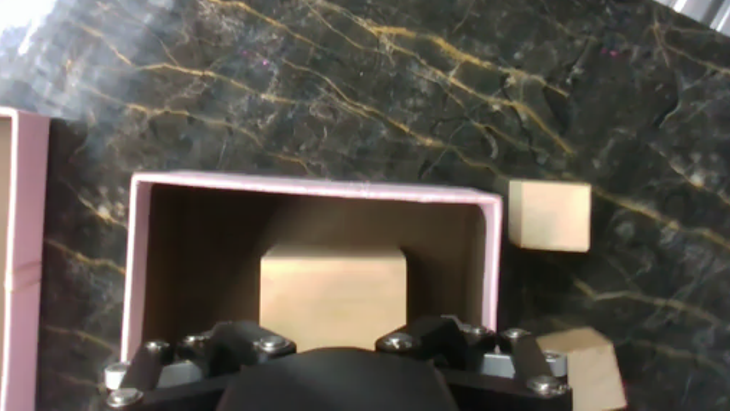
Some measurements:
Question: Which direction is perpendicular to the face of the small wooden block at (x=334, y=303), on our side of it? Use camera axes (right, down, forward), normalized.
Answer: (0.04, 0.04, -1.00)

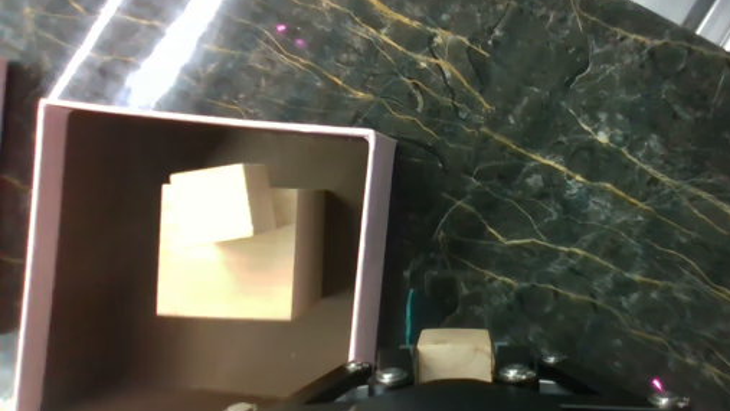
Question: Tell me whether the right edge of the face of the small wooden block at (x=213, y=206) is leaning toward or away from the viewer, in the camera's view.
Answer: Toward the viewer.

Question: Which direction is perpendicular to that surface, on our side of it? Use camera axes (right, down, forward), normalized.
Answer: (-0.26, 0.00, -0.97)

